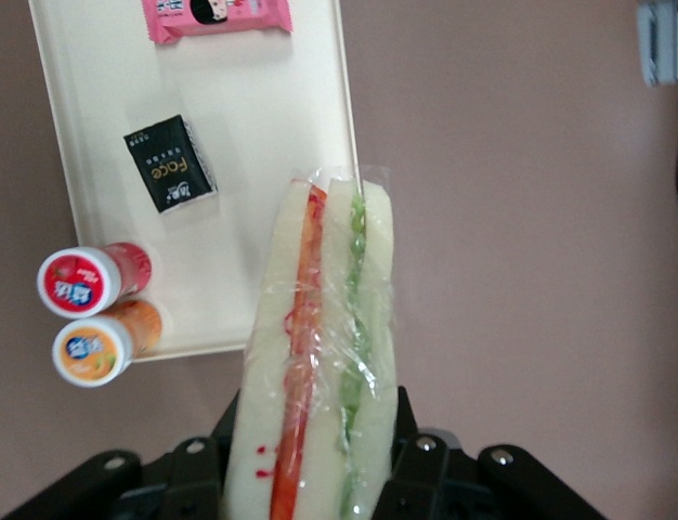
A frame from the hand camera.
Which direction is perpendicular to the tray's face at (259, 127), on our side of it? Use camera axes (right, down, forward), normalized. x=0.03, y=0.12, z=-0.99
